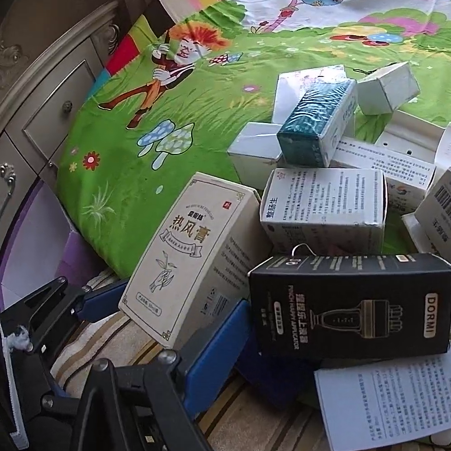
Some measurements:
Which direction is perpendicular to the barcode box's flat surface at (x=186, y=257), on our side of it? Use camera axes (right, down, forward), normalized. [-0.41, -0.50, -0.76]
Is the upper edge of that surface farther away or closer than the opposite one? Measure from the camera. Farther away.
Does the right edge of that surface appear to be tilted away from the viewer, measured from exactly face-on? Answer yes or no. No.
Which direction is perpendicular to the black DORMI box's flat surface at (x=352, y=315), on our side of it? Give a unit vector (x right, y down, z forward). [-0.46, 0.06, -0.89]
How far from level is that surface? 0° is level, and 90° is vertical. 34 deg.
